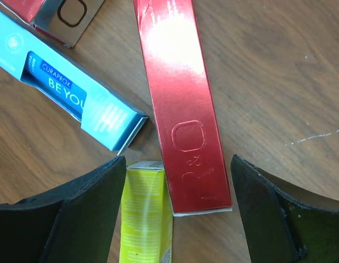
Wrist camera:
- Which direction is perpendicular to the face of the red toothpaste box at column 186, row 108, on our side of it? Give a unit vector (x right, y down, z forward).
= [-0.20, 0.04, -0.98]
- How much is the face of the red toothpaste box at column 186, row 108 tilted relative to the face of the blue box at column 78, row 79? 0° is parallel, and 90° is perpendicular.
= 4 degrees
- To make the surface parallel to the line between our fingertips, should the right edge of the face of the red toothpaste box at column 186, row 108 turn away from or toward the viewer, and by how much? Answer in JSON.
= {"turn": "away", "degrees": 9}
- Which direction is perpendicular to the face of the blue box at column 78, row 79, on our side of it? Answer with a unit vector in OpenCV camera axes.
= [-0.15, 0.01, -0.99]
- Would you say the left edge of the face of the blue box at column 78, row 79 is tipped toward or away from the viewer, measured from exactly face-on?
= away
